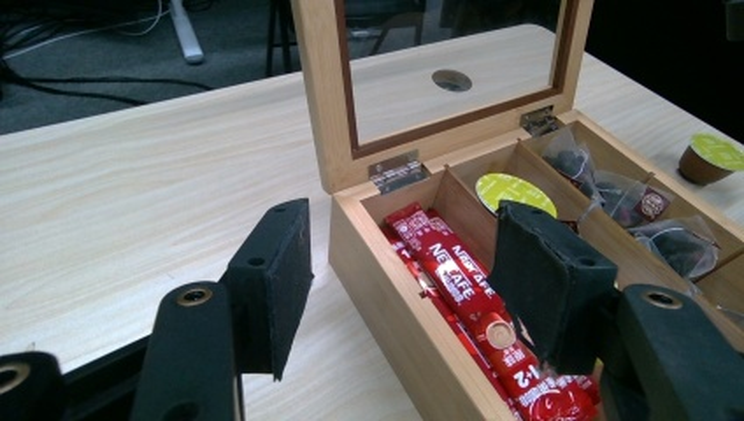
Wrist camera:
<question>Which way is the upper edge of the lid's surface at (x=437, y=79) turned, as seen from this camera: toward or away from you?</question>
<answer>Toward.</answer>
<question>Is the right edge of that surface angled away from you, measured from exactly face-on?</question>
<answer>Yep.</answer>
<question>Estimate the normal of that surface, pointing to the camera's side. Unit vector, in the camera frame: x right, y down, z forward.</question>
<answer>(0.52, 0.36, -0.77)</answer>
